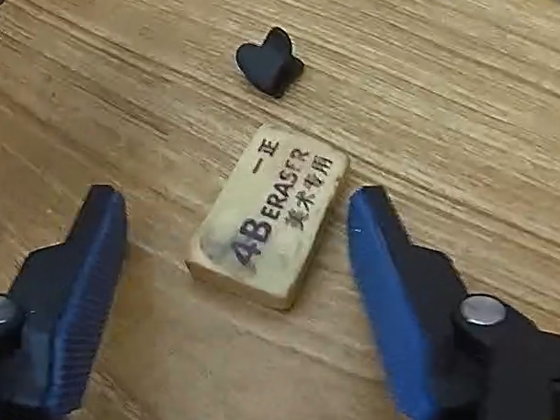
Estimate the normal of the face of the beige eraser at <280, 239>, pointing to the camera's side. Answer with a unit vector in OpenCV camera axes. (0.02, -0.48, -0.88)
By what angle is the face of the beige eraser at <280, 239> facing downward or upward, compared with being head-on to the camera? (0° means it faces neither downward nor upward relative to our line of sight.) 26 degrees upward
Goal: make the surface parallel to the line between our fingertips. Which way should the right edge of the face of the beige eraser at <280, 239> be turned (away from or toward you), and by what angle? turn it 3 degrees away from me
